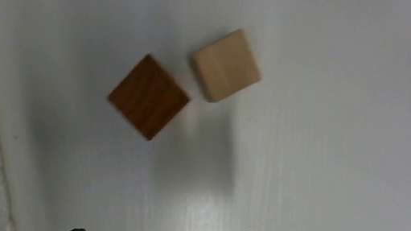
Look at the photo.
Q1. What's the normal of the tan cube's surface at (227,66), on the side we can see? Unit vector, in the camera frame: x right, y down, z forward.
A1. [0.12, 0.04, -0.99]

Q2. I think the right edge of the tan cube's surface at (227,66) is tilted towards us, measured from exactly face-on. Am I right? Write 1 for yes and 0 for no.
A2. 0

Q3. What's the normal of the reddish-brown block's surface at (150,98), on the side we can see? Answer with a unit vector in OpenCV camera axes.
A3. [0.11, 0.03, -0.99]

